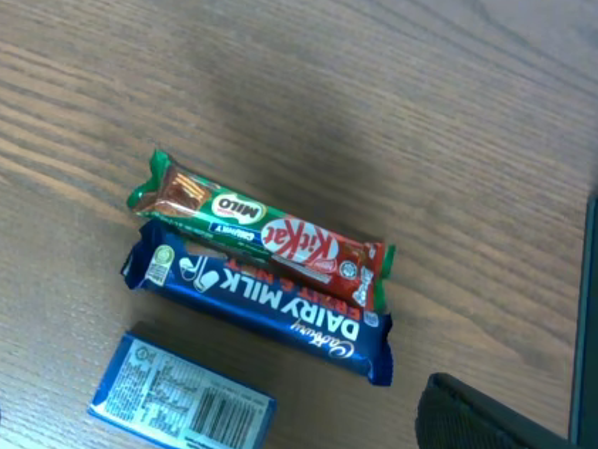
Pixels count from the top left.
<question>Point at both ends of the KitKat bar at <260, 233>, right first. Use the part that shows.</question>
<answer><391, 291> and <136, 178></answer>
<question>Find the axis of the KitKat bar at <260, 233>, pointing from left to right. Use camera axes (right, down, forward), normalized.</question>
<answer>(0.90, 0.41, 0.17)</answer>
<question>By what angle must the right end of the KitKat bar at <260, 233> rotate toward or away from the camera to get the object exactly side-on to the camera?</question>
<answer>turn it 7 degrees toward the camera</answer>
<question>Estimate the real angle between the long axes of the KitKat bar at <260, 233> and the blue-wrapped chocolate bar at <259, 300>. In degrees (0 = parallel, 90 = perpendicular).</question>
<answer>2 degrees</answer>
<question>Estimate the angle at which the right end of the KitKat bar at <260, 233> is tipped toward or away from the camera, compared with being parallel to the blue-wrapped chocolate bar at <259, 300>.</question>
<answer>1 degree toward</answer>
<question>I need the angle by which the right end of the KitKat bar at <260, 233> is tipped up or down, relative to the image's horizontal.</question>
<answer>24 degrees down</answer>
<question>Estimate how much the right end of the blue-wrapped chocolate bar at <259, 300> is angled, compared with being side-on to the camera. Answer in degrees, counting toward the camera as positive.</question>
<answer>-11</answer>
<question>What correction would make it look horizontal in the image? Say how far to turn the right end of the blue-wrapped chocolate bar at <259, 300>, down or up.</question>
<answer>turn it 22 degrees up</answer>
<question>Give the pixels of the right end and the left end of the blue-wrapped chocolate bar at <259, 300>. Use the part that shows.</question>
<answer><399, 356> and <131, 249></answer>
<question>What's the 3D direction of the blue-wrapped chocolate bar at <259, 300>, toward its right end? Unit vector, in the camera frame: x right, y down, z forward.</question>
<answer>(0.91, 0.38, 0.19)</answer>
